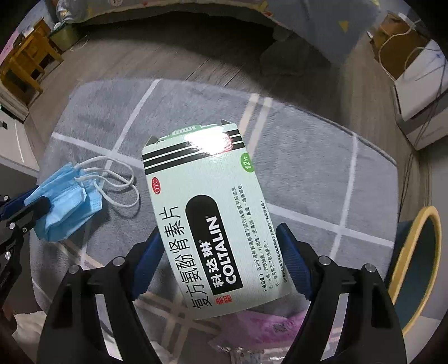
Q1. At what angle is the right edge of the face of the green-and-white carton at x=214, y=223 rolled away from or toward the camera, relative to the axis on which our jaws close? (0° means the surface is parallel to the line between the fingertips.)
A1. 1 degree away

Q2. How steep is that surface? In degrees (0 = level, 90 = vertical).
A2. 2 degrees

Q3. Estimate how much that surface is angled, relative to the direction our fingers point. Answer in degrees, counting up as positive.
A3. 27

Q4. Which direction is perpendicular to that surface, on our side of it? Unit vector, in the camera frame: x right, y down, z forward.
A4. (0.04, -0.23, -0.97)

